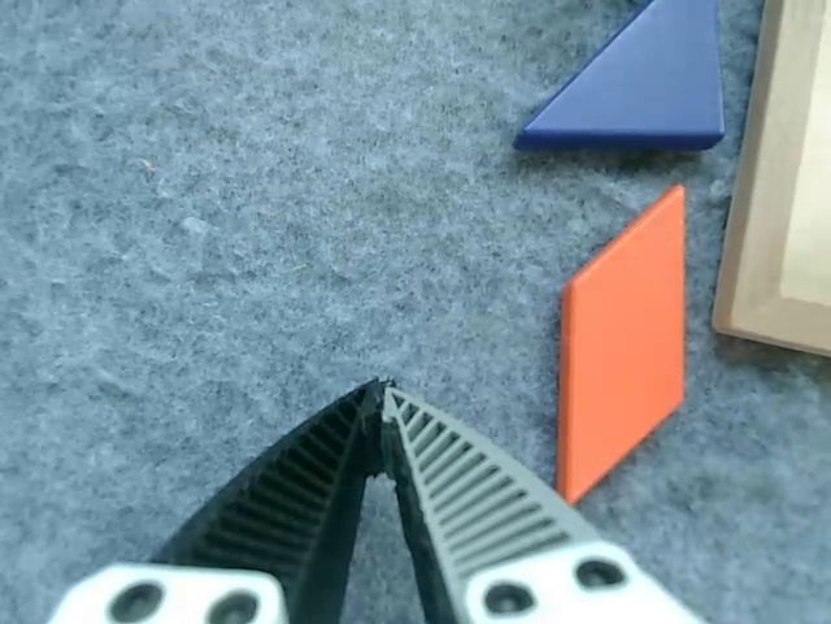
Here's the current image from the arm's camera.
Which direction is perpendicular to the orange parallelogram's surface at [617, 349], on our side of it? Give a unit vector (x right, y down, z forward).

(0.03, -0.07, -1.00)

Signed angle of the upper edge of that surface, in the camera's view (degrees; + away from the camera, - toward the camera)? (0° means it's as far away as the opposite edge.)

1

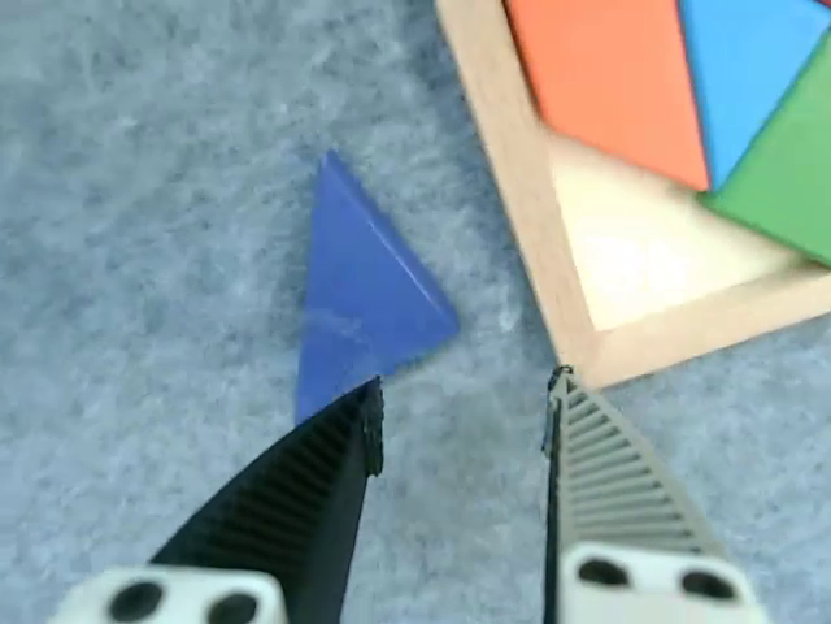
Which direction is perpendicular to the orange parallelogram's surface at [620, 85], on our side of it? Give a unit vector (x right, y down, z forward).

(0.02, 0.50, -0.87)

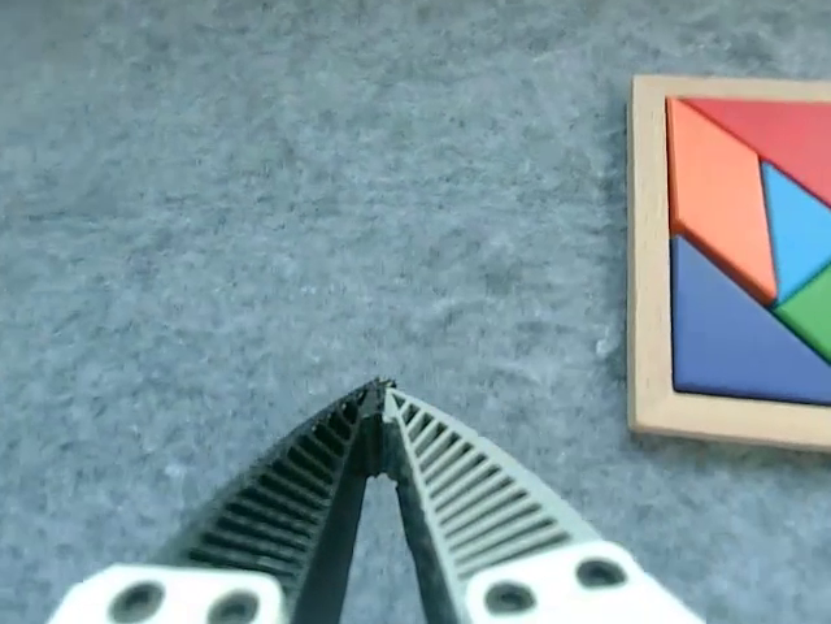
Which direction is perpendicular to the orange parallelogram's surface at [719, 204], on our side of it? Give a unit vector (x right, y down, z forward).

(-0.10, -0.39, -0.91)

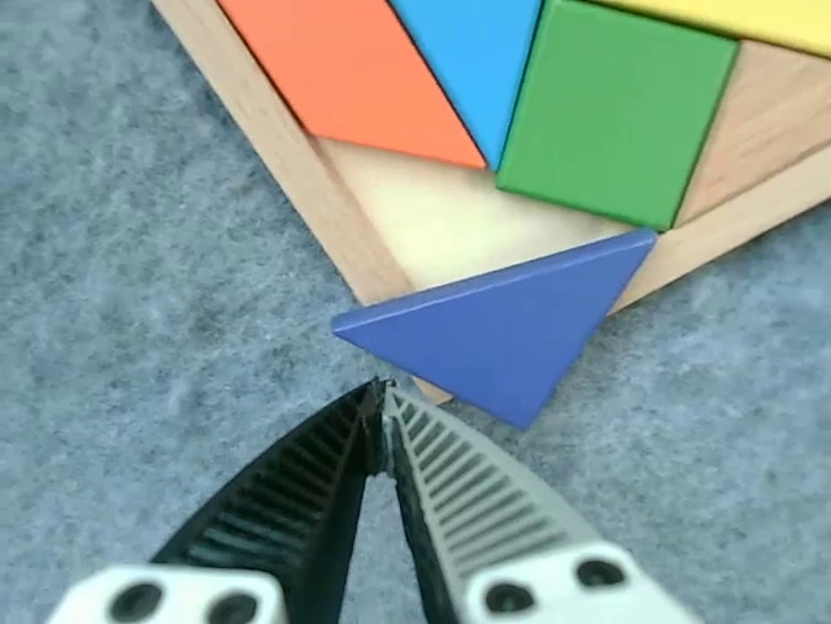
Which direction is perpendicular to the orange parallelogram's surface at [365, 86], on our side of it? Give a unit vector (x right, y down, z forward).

(-0.08, 0.33, -0.94)

